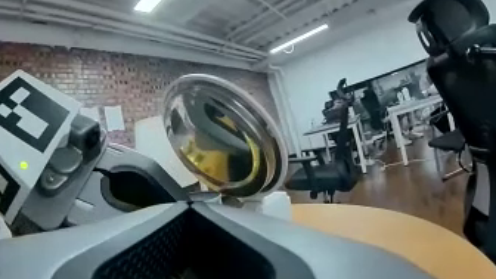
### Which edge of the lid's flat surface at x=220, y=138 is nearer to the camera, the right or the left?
Right.

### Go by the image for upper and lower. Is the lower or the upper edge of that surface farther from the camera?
Lower.

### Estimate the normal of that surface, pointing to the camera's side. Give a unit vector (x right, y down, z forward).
[-0.48, 0.50, -0.72]

